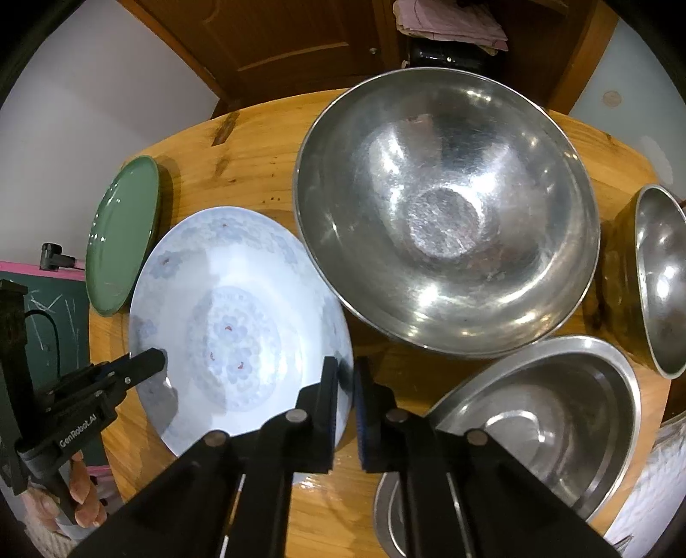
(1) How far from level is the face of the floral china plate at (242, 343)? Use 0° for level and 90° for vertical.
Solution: 2 degrees
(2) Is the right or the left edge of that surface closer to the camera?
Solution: right
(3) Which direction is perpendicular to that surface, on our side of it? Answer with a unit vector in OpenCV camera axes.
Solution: (-0.23, -0.11, -0.97)
